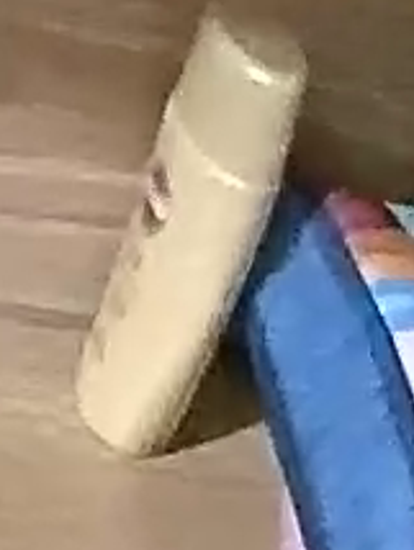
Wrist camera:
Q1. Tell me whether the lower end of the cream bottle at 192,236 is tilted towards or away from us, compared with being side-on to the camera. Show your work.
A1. Ends: lower 114,448; upper 255,19
Axis, upper to lower (right, down, forward): (-0.32, 0.82, 0.47)
Result: Away from us.

